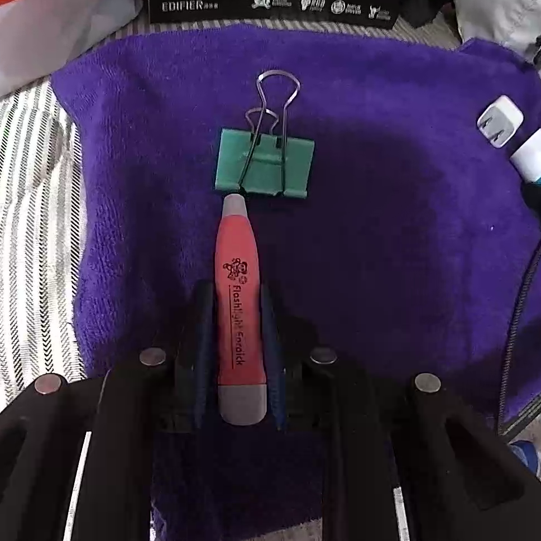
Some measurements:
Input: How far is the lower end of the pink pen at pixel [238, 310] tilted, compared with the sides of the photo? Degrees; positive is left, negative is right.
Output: -4
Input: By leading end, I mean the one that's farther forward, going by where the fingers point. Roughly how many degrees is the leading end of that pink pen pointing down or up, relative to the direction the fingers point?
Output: 48 degrees up.
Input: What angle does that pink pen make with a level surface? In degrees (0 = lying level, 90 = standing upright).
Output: 1 degree.
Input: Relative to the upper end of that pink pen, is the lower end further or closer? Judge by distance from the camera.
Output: Closer.
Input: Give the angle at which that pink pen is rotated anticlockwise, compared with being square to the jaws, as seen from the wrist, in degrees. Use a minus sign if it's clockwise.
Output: 4
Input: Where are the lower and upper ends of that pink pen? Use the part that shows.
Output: [245, 425] and [231, 194]
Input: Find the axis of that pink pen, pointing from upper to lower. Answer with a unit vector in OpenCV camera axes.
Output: (0.09, 0.96, -0.25)
